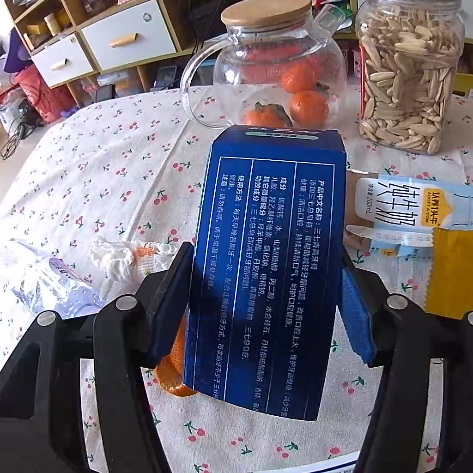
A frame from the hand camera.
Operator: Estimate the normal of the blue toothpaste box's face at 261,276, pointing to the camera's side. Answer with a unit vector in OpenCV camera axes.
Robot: [-0.23, -0.09, -0.97]
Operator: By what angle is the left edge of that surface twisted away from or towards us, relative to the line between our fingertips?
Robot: 8 degrees away
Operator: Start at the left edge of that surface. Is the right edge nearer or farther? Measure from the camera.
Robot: nearer
